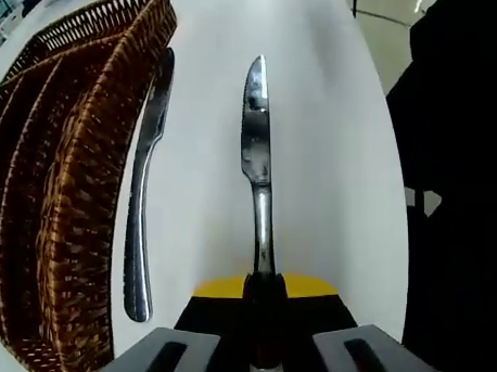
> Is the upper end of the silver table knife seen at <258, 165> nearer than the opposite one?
No.
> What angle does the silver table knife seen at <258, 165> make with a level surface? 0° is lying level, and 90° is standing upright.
2°.
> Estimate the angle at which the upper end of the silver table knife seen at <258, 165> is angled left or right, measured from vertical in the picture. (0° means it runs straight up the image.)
4° left.
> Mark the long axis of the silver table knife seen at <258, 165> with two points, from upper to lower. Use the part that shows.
<251, 56> and <265, 275>
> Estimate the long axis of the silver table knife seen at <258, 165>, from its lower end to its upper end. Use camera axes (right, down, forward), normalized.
[-0.04, -0.96, 0.26]
